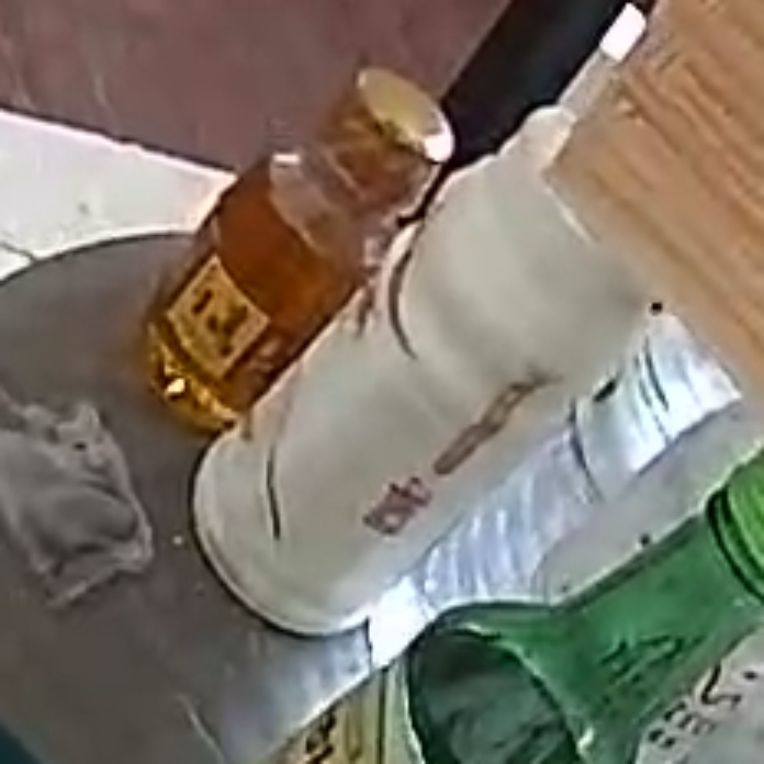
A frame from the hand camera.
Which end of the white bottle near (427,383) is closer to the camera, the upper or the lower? the upper end
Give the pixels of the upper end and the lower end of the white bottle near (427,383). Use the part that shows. (611,171) and (233,590)
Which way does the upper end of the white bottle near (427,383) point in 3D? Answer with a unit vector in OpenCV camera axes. [0.59, -0.61, -0.53]
